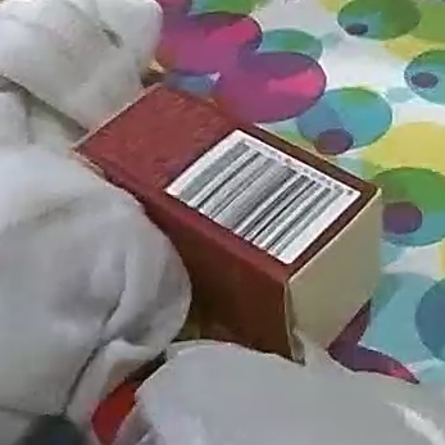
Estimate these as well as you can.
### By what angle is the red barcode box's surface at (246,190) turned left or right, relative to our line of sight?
left by 11°

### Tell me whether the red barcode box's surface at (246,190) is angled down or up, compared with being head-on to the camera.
up

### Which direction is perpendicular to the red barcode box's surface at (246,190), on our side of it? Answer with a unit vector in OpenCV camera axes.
x=-0.16, y=-0.66, z=-0.74

